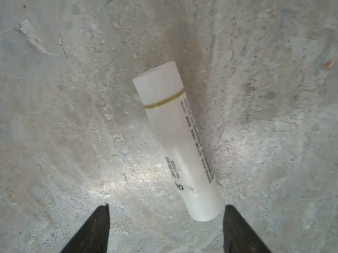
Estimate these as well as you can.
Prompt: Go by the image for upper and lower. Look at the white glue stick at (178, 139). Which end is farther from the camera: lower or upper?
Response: the lower end

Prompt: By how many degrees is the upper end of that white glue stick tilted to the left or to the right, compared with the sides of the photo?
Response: 20 deg to the left

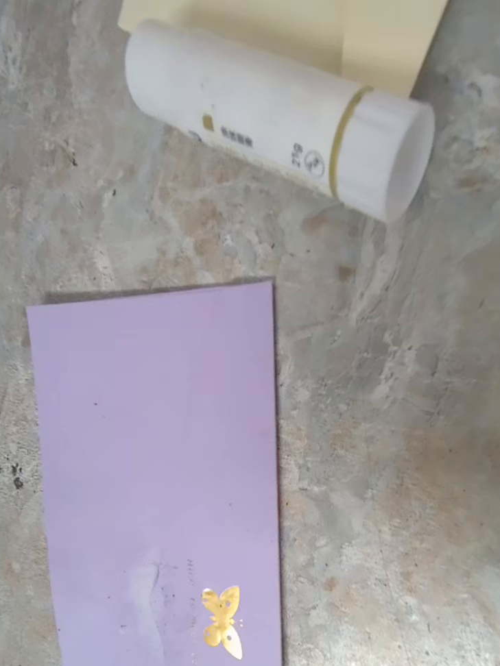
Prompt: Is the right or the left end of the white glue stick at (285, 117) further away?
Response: the left end

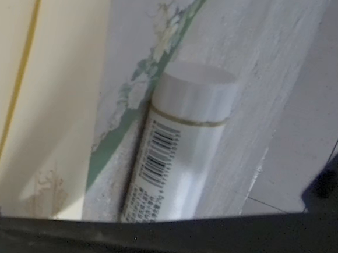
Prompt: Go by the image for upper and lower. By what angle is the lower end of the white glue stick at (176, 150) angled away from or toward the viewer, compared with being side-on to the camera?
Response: 28 deg away from the viewer

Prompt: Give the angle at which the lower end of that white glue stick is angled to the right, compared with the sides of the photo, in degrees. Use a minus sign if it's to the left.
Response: -19

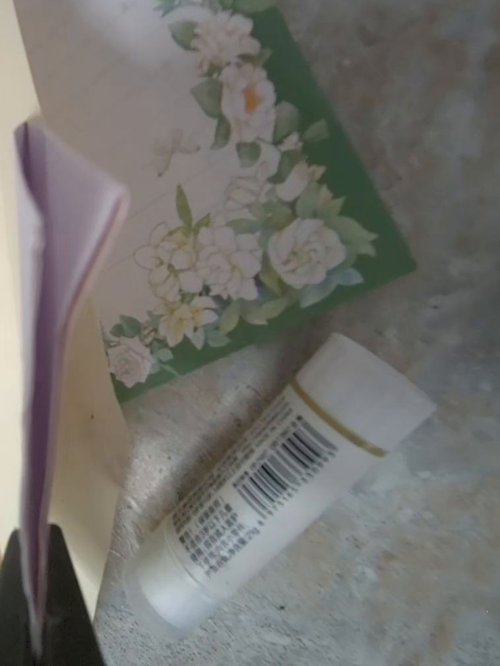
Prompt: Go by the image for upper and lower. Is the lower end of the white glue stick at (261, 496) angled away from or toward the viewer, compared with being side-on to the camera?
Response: away from the viewer

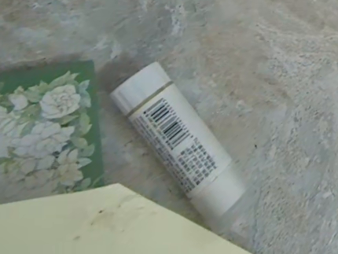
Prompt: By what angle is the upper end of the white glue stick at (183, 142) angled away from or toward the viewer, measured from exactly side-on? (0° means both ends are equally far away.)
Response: 0 deg

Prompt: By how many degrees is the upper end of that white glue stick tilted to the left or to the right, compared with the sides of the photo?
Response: 35 deg to the left

